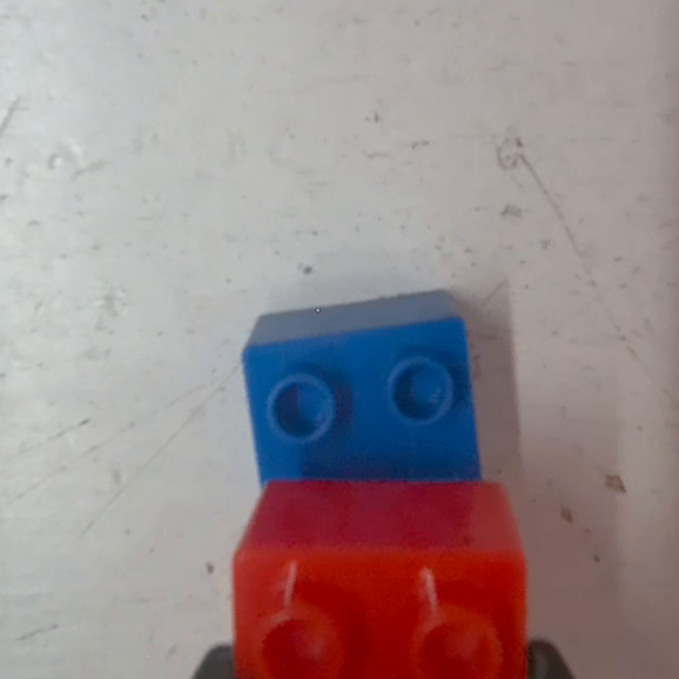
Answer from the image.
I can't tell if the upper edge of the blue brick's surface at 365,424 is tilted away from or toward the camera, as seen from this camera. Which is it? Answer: toward
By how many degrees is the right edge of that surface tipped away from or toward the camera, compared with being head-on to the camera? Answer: 0°
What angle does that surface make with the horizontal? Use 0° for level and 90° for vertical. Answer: 3°
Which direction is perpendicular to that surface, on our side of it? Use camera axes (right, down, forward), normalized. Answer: [-0.04, 0.19, -0.98]
